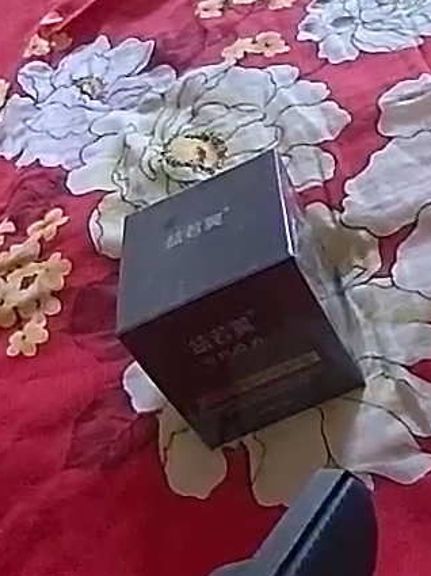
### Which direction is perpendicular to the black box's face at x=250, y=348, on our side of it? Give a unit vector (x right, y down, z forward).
x=0.03, y=0.60, z=-0.80

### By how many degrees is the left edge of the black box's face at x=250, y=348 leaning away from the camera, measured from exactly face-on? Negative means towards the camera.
-6

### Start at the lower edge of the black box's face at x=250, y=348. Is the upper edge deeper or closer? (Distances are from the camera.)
Closer.

